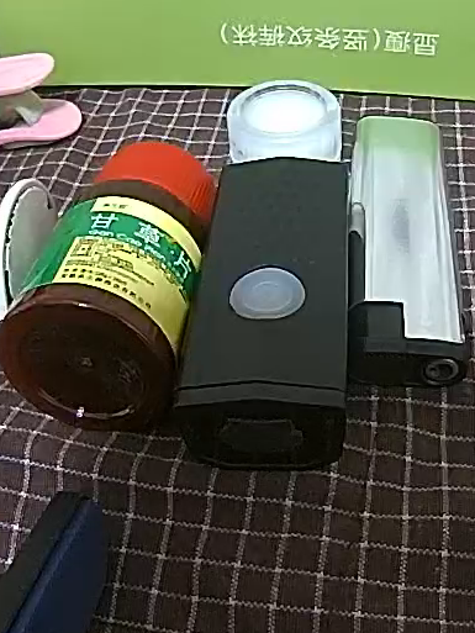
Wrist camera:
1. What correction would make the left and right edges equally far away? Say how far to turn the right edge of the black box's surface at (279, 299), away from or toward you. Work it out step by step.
Normal (right, down, forward): [-0.04, -0.69, -0.73]
Result: 0 degrees
